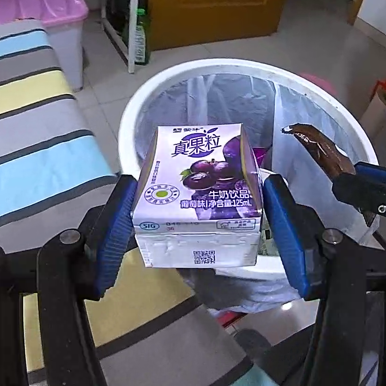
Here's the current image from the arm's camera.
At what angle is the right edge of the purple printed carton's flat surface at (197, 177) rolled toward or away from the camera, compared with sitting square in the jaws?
1 degree toward.

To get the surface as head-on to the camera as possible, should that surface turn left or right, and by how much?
Turn it 2 degrees right.

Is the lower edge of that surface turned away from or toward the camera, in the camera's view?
Toward.

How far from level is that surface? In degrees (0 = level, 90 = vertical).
16 degrees.

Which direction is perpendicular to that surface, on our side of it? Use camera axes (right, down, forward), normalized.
x=-0.03, y=-0.70, z=-0.71

